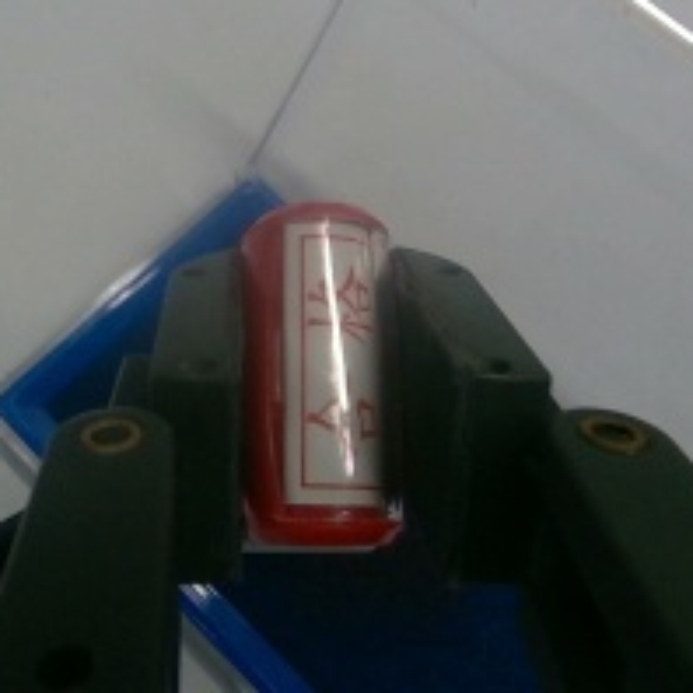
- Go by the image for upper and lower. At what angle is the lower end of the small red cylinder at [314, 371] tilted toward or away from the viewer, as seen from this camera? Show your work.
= Ends: lower [308, 547]; upper [320, 204]
Axis, upper to lower (right, down, forward): [-0.02, 0.96, -0.29]
Result: 16 degrees toward
